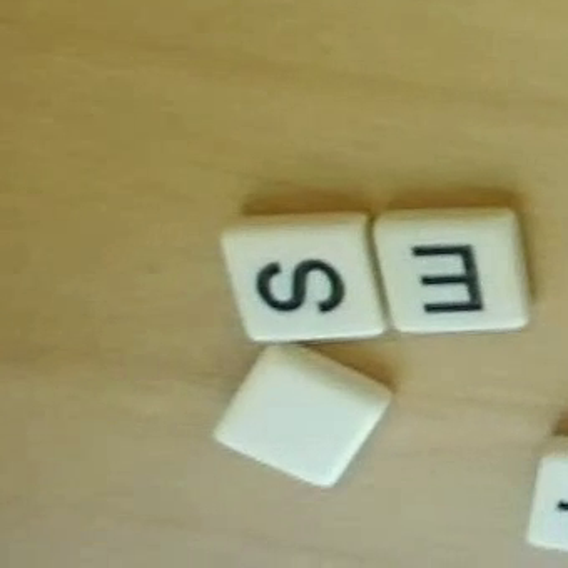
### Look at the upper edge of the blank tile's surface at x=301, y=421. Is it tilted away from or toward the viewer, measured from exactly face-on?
Toward

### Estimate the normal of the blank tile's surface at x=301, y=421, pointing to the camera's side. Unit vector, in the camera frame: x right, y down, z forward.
(-0.40, 0.52, -0.76)

